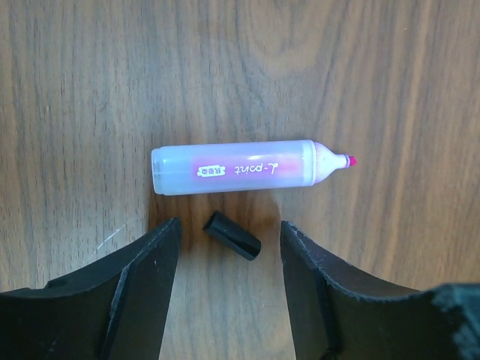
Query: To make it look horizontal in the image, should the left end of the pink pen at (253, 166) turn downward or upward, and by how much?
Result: turn it up by 3°
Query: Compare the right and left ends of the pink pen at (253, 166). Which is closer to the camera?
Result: left
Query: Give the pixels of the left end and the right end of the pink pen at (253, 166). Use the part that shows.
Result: (152, 172) and (355, 161)
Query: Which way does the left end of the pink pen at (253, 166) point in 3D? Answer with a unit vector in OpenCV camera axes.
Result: (-0.99, 0.06, -0.16)
